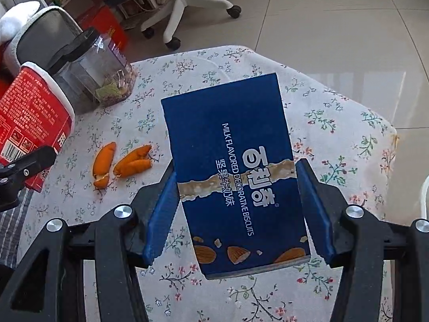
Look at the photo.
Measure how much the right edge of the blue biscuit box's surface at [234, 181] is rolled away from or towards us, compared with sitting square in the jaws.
towards by 3°
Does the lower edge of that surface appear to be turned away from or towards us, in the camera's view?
away
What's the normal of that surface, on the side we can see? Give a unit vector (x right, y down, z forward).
[-0.15, 0.12, -0.98]
